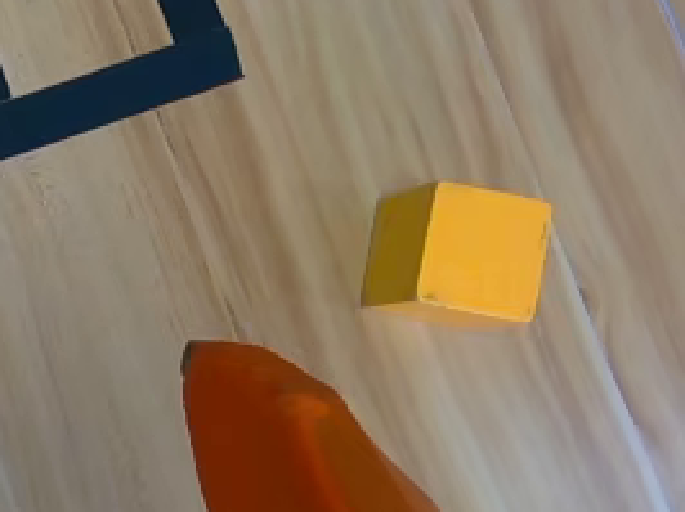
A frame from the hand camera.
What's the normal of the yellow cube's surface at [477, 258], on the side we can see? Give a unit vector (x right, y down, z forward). x=0.39, y=-0.07, z=-0.92
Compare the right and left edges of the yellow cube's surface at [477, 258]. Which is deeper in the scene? right
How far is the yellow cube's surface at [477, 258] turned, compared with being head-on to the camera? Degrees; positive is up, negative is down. 5
